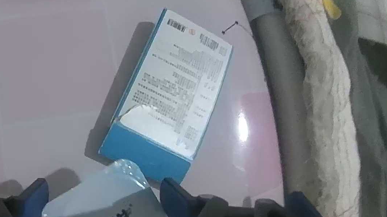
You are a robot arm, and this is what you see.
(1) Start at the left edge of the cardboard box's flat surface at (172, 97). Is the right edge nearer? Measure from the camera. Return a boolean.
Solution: False
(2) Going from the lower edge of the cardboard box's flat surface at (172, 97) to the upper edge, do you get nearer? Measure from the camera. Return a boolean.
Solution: False
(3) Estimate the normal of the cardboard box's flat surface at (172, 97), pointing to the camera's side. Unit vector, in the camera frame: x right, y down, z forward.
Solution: [0.43, -0.16, -0.89]
